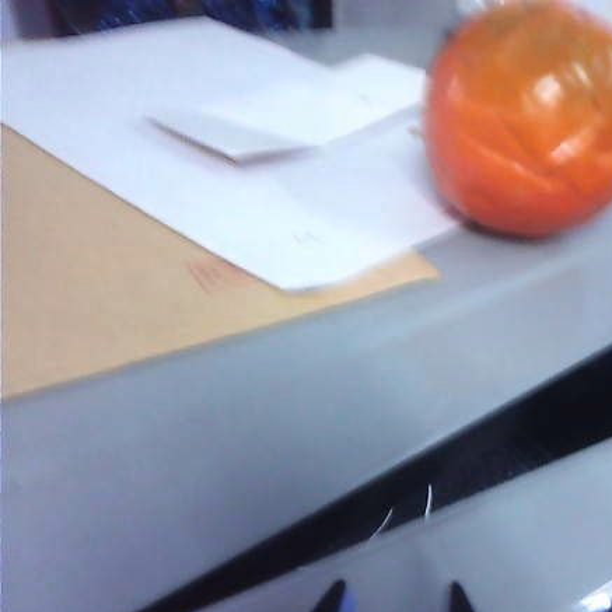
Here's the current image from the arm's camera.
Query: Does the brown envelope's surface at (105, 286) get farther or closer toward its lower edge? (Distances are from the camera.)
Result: Closer
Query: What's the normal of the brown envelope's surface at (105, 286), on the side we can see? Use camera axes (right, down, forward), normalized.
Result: [0.03, -0.79, -0.62]
